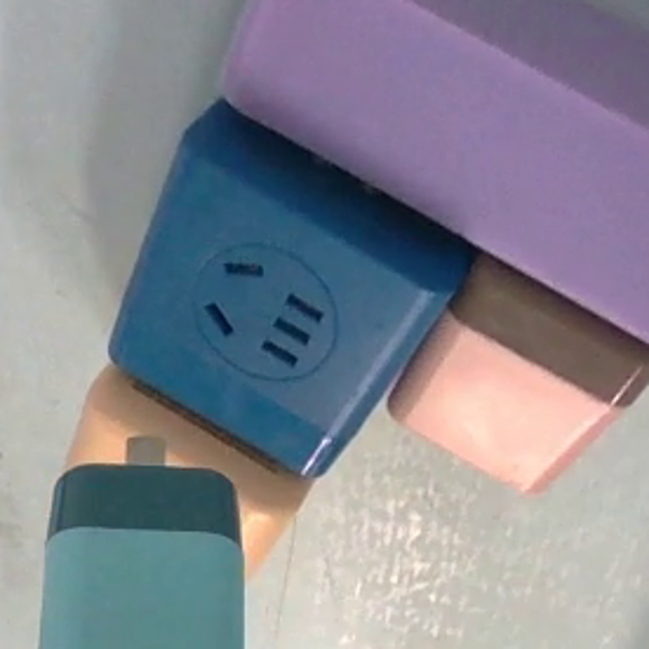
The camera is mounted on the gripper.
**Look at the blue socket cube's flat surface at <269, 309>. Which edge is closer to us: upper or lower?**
upper

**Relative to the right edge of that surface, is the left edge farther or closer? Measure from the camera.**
farther

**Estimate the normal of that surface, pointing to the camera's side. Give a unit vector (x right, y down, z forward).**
[-0.30, 0.46, -0.83]

